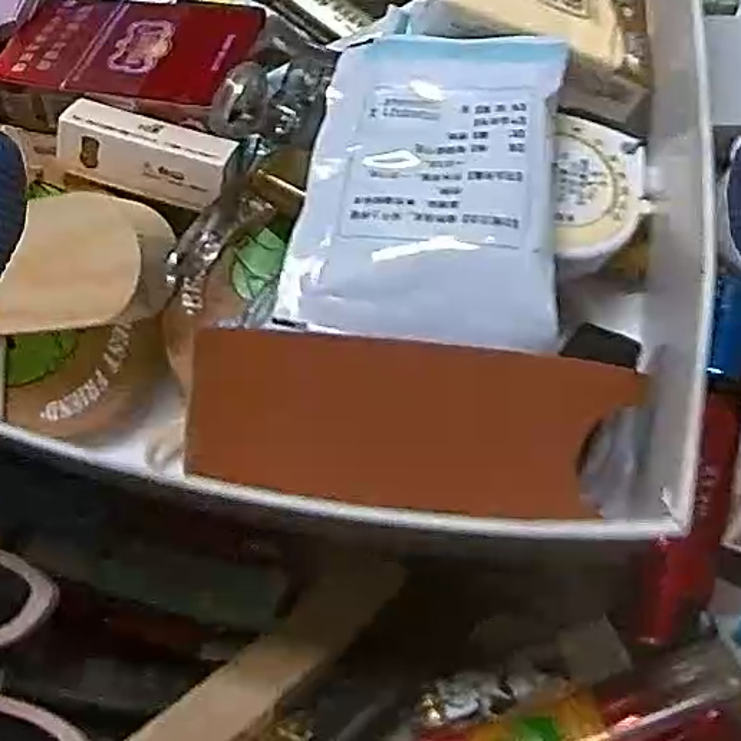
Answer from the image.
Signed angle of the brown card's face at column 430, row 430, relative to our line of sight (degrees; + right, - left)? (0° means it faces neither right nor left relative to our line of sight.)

-2

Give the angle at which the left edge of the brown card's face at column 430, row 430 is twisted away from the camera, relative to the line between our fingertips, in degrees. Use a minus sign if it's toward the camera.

5

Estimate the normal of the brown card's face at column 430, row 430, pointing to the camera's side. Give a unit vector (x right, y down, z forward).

(-0.10, -0.01, -0.99)

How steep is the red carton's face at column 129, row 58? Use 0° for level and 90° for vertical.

17 degrees

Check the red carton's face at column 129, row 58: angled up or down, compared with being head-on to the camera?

up

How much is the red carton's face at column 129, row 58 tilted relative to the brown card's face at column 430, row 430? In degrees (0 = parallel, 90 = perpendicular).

31 degrees

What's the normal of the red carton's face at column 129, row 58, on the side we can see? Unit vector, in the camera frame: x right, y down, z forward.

(-0.04, -0.53, -0.85)

